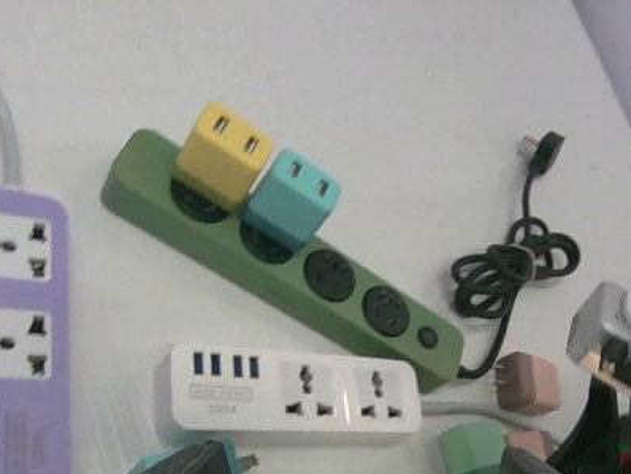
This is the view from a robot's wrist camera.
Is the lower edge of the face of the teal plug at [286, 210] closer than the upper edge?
nope
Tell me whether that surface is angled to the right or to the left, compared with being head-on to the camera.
left
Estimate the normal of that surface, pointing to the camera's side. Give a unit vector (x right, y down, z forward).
x=-0.28, y=0.63, z=-0.72
